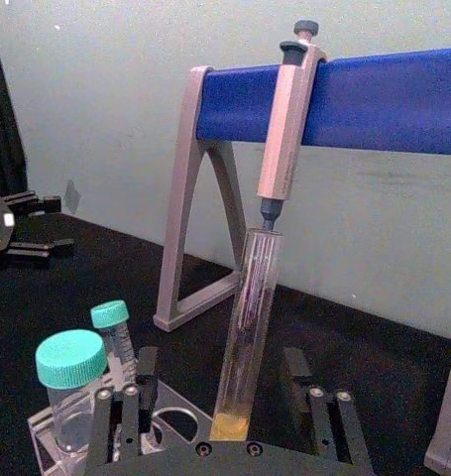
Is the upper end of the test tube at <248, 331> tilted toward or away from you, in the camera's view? toward
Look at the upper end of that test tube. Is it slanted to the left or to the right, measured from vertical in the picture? right
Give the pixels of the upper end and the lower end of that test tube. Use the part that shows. <267, 230> and <226, 443>
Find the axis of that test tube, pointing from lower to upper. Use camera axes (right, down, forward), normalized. [0.16, -0.97, -0.20]
